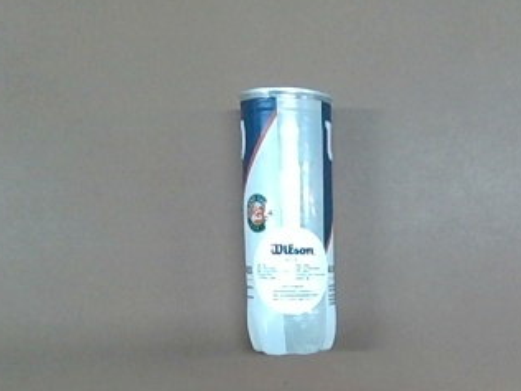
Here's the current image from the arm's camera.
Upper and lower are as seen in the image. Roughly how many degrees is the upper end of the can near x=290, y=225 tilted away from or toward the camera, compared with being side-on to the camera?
Away by 1°.
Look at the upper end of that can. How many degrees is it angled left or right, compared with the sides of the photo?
0°.
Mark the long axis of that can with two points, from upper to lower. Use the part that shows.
x=290, y=87 and x=290, y=354
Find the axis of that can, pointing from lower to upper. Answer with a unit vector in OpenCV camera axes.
x=0.01, y=-1.00, z=0.06
